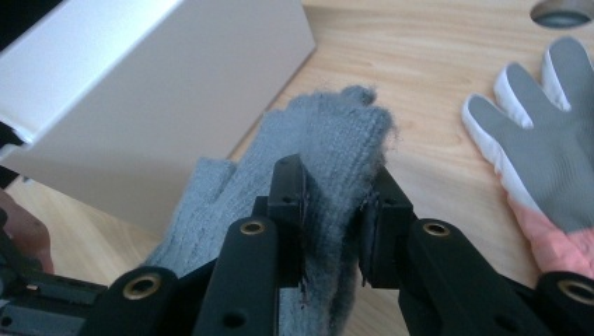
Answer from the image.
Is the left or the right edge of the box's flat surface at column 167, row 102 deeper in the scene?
Right.
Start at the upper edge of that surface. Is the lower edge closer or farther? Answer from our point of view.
Farther.
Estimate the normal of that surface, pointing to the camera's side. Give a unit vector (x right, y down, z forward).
(0.76, 0.36, -0.54)
